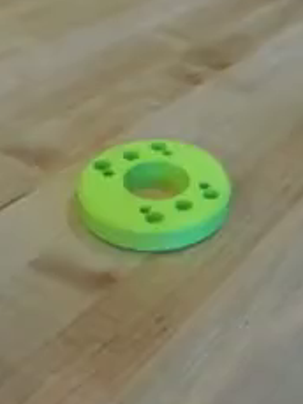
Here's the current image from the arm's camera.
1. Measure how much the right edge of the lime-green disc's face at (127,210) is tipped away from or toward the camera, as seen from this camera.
4° toward the camera
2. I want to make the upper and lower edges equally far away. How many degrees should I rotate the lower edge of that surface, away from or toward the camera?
Turn it 48° away from the camera
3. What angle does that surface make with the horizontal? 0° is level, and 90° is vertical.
1°
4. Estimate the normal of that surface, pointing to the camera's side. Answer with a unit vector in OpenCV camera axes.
x=-0.02, y=-0.75, z=-0.66
